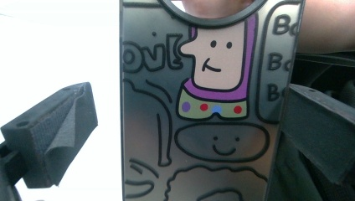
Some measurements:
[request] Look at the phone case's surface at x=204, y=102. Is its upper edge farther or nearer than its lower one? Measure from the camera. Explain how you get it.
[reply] Normal (right, down, forward): x=0.02, y=0.21, z=-0.98
Result: Nearer.
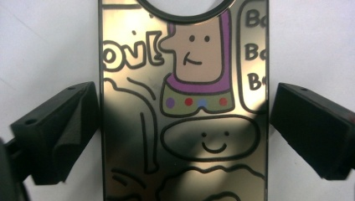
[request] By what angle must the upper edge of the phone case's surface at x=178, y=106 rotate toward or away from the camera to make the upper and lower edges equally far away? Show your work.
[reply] Normal (right, down, forward): x=0.03, y=0.04, z=-1.00
Result: Turn it 4° away from the camera.
